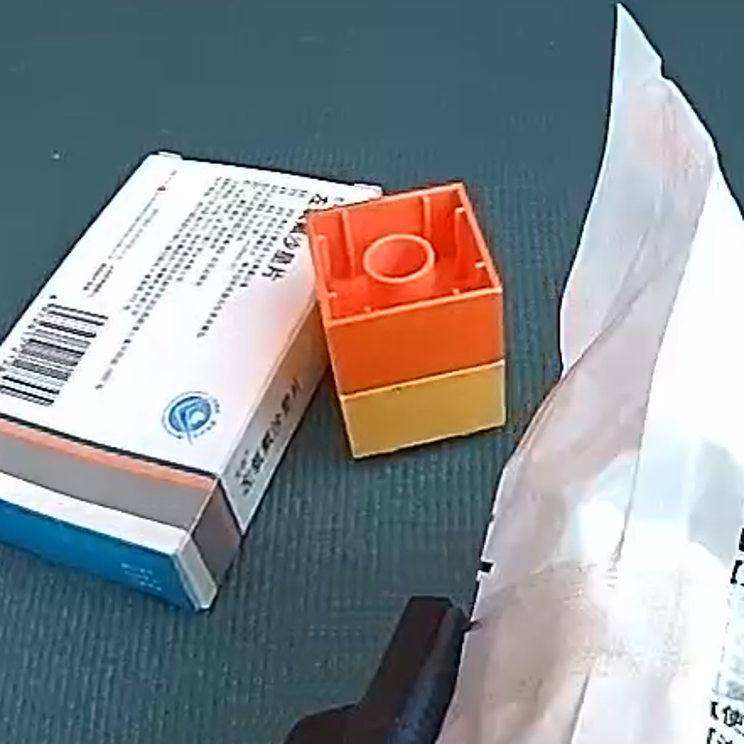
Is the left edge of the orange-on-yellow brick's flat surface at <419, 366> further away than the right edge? No.
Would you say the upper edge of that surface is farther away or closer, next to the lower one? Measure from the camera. Closer.
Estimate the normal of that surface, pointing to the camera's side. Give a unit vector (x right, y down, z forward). [0.18, 0.72, -0.67]
